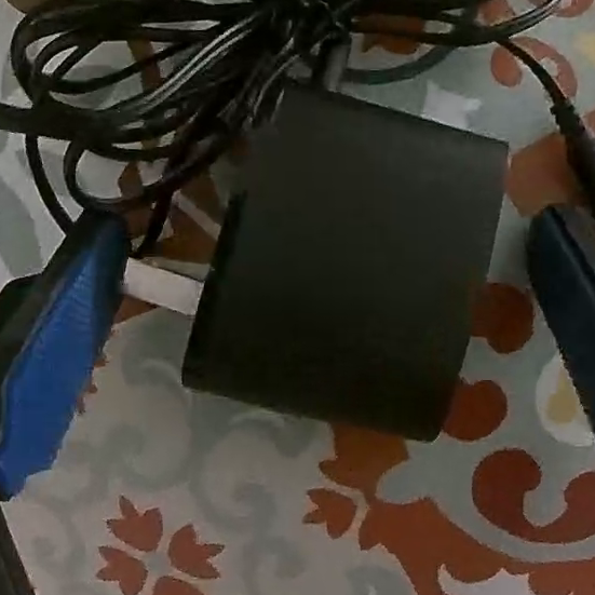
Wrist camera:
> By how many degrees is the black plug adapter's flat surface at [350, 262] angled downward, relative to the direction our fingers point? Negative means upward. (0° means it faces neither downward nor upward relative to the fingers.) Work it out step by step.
Normal (right, down, forward): (0.05, 0.07, -1.00)
Fingers: (0.03, -0.61, 0.80)
Result: -33
